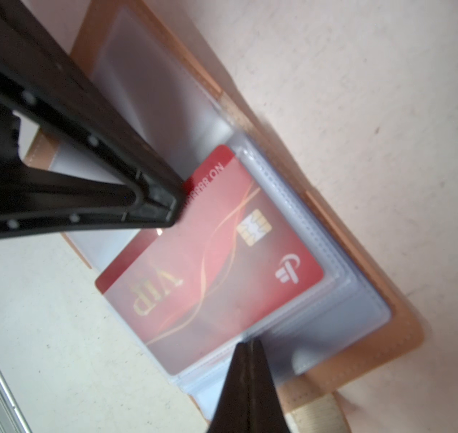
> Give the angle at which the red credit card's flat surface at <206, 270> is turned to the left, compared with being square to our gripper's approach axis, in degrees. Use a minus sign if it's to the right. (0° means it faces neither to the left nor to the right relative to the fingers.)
16
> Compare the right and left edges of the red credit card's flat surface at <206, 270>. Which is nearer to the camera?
the right edge
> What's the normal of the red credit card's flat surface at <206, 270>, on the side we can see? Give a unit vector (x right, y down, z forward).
x=-0.33, y=0.22, z=-0.92
